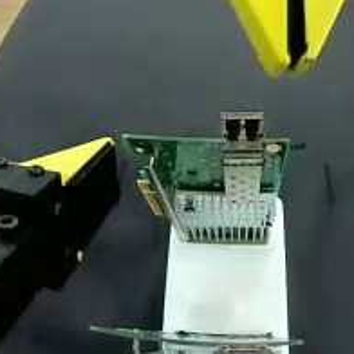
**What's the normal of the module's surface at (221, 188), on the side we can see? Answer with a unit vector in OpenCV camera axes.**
(-0.14, 0.88, -0.45)

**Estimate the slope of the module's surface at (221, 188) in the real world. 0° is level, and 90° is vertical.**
87 degrees

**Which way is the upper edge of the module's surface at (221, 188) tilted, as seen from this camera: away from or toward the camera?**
toward

